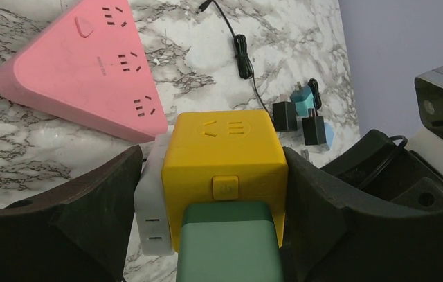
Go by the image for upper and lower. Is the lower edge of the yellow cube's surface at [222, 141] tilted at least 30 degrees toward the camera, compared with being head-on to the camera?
Yes.
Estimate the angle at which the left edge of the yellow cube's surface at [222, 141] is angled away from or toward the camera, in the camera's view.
0 degrees.
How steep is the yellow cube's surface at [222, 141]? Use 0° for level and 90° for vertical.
62 degrees.
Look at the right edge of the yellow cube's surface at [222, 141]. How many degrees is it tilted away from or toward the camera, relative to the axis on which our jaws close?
0 degrees.
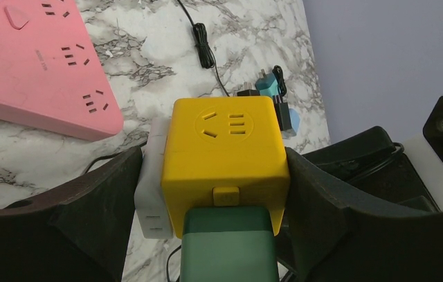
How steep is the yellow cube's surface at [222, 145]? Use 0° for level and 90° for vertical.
59 degrees.
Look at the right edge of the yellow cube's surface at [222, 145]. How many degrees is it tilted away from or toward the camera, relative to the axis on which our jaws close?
1 degree toward.
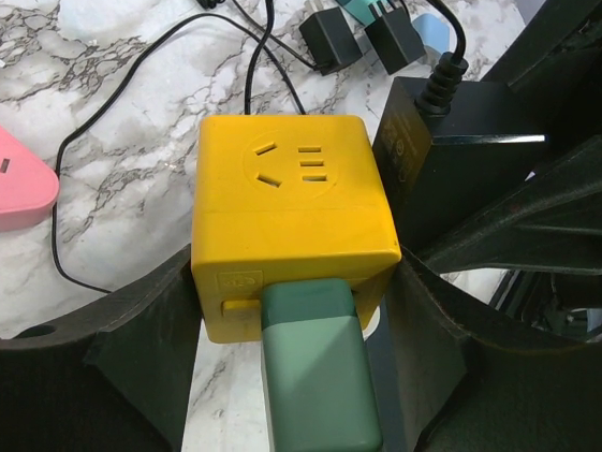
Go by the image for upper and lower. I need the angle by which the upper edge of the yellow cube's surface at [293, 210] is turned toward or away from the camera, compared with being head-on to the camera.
37 degrees away.
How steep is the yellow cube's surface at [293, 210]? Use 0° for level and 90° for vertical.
37 degrees.
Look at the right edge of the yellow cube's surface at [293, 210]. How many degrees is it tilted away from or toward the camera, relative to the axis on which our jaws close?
6 degrees away.
